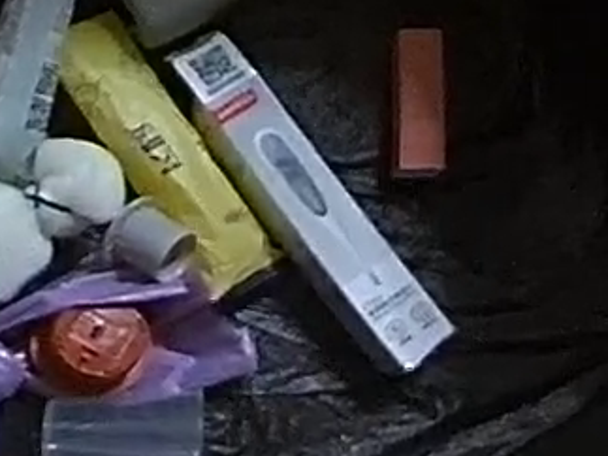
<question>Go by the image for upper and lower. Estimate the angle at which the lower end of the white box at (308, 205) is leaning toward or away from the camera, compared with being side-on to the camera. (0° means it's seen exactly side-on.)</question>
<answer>Toward by 3 degrees</answer>
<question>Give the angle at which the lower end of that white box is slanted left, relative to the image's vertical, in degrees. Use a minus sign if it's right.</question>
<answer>-36</answer>
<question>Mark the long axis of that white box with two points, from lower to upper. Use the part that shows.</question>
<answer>(428, 364) and (191, 40)</answer>
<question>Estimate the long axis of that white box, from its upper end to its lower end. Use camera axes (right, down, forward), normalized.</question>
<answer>x=0.56, y=0.83, z=-0.04</answer>
